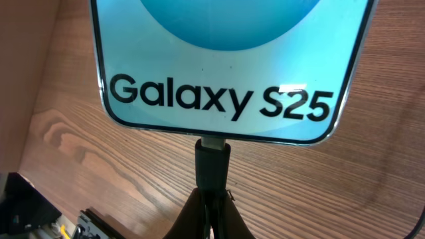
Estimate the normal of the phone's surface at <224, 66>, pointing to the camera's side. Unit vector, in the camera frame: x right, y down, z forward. x=-0.09, y=0.36, z=-0.93
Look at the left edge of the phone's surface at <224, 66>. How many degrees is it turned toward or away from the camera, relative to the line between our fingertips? 6° away from the camera
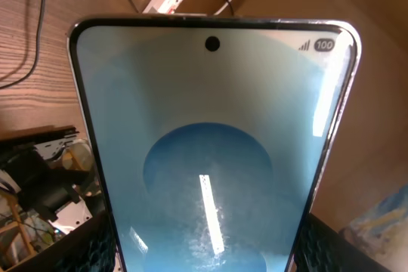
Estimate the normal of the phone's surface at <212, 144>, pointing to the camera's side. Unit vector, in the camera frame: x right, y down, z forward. x=-0.03, y=0.44, z=-0.90
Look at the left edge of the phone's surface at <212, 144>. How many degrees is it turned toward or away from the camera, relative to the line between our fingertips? 1° away from the camera
